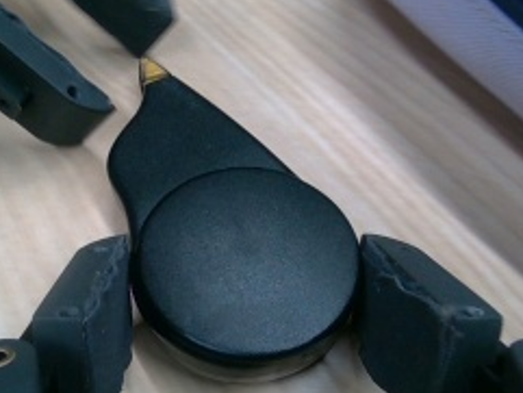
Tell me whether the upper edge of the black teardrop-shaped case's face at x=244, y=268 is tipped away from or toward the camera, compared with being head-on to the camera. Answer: Away from the camera
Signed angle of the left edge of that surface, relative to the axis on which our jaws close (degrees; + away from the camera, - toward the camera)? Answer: 3
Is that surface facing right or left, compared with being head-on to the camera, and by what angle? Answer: Right by 1°
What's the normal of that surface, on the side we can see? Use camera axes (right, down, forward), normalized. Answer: [0.05, -0.57, -0.82]
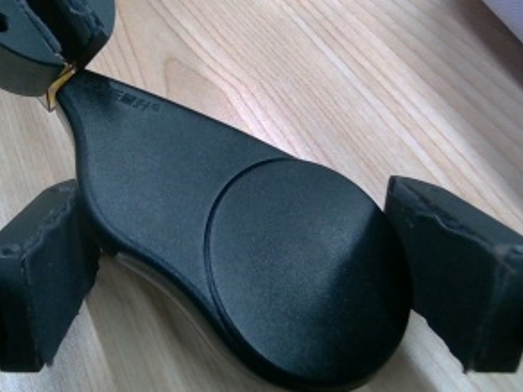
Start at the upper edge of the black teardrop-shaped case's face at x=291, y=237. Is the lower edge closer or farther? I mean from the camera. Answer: Closer
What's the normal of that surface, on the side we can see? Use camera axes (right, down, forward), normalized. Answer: [0.29, -0.39, -0.87]
